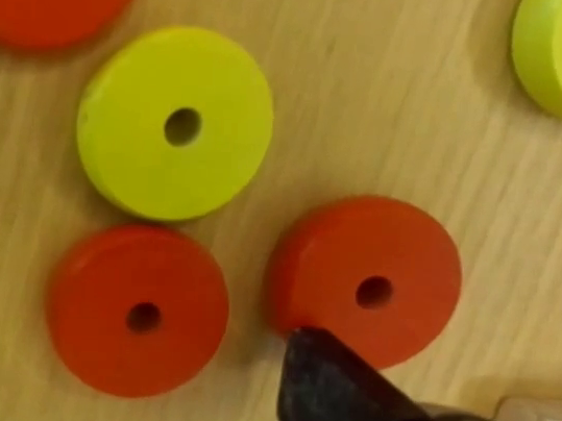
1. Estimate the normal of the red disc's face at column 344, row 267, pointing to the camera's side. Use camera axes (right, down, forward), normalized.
x=0.42, y=0.25, z=-0.87
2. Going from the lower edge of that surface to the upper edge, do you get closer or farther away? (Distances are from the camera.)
Closer
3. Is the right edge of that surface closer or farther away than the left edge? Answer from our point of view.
Farther away
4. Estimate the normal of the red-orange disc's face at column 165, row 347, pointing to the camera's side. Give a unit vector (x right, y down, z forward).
x=0.45, y=0.27, z=-0.85
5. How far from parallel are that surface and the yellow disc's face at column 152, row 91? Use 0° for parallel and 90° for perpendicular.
2°
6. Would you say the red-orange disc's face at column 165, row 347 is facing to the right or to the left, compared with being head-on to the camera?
To the right
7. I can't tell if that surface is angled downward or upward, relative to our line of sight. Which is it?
Downward
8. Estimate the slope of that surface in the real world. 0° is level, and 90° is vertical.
0°
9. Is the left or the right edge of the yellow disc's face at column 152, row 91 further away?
The right edge
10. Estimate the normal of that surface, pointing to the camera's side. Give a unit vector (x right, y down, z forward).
x=0.42, y=0.27, z=-0.86
